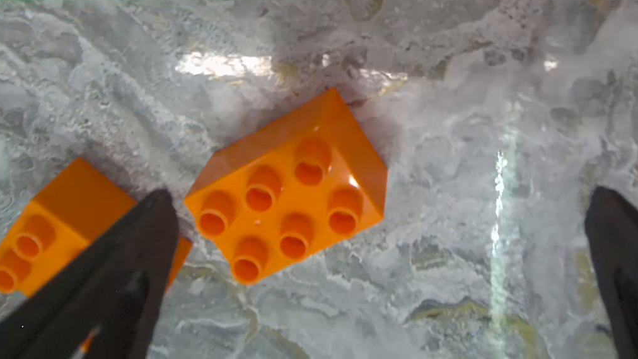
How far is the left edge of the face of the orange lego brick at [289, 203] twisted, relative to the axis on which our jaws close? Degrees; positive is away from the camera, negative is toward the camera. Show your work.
Normal (right, down, forward): (-0.22, 0.57, -0.79)
Line between the fingertips: (0.99, 0.04, -0.13)
Result: 6
